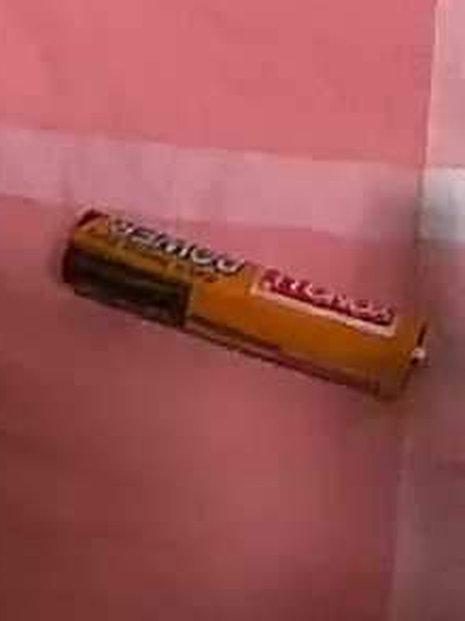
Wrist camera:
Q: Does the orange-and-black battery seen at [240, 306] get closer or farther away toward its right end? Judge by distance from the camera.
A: Closer.
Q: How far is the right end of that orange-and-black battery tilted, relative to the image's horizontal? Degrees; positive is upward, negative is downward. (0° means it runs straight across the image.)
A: -20
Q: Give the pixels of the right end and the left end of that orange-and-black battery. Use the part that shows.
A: [417, 367] and [64, 239]
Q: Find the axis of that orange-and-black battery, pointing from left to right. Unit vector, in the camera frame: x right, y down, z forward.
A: (0.92, 0.35, -0.20)
